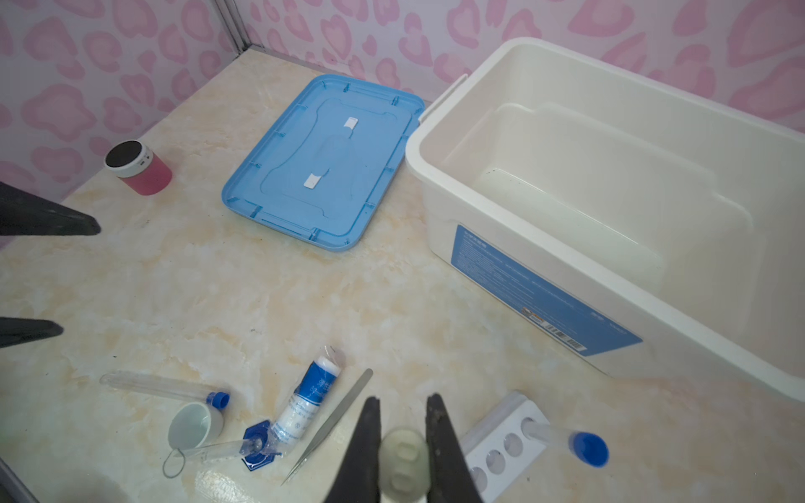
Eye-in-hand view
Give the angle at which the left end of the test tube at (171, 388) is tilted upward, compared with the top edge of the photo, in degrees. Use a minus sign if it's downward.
10

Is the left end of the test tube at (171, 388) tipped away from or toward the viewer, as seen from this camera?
away from the viewer

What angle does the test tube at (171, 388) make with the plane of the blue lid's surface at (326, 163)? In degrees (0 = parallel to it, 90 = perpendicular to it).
2 degrees

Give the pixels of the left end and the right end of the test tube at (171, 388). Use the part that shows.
(102, 375) and (229, 399)

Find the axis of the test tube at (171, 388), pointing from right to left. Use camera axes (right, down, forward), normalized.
(-0.99, -0.09, 0.12)

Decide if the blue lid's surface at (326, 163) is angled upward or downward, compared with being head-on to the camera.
upward

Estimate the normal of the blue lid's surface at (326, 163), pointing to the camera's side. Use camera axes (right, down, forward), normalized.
(-0.03, -0.46, -0.89)

